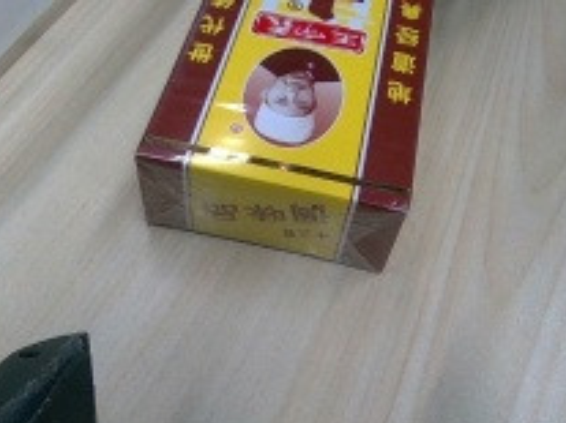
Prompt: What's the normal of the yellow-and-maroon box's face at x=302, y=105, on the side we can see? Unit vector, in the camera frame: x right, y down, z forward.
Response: x=0.09, y=-0.60, z=-0.79

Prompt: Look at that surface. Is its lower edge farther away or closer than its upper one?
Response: Closer

